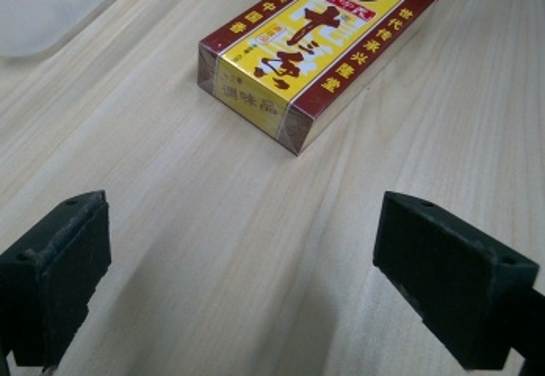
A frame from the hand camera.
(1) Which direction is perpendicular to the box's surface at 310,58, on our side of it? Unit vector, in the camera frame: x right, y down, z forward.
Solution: [0.21, -0.48, -0.86]
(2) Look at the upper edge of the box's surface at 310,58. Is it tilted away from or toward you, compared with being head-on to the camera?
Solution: away
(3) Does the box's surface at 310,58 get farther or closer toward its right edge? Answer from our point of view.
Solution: farther
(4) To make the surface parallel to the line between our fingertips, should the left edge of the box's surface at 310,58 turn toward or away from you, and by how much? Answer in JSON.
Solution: {"turn": "away", "degrees": 3}
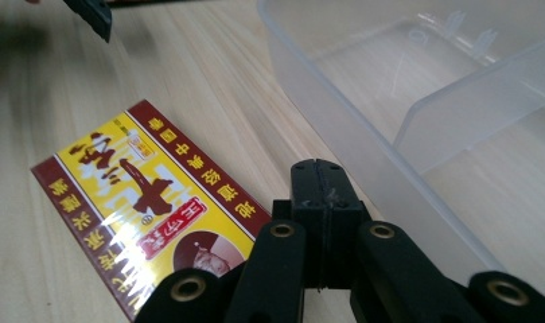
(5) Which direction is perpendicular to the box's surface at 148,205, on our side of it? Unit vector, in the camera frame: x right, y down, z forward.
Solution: [-0.06, -0.54, -0.84]
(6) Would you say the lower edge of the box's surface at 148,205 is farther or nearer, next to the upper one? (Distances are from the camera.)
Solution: nearer
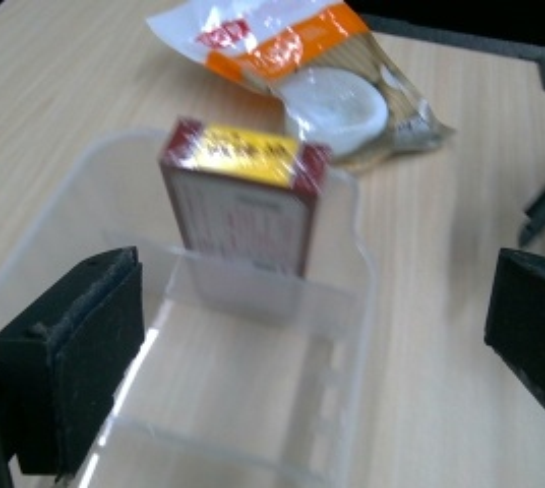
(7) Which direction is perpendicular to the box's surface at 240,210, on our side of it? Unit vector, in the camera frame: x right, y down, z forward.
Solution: [-0.23, 0.82, -0.53]
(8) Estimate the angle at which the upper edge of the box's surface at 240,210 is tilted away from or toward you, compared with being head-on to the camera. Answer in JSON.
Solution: {"direction": "toward", "degrees": 53}
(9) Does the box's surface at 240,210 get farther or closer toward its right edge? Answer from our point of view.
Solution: closer
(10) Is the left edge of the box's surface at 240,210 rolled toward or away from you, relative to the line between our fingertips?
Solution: away
